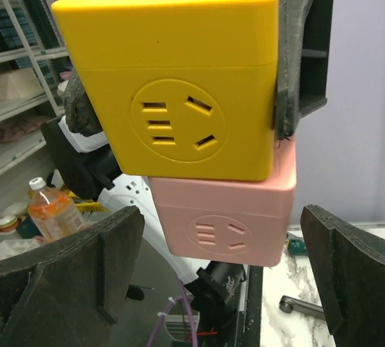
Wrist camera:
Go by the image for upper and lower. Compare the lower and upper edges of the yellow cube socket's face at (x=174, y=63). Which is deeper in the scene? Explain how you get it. Normal (right, down, forward): [-0.22, 0.69, -0.69]
Result: Lower
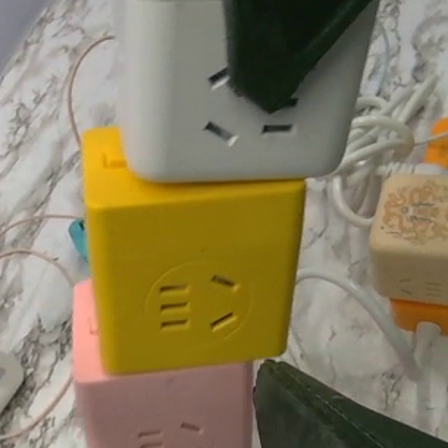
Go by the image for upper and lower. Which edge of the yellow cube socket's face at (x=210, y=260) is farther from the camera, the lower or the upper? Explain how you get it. Normal (right, down, forward): [0.21, 0.47, -0.86]
Result: Lower
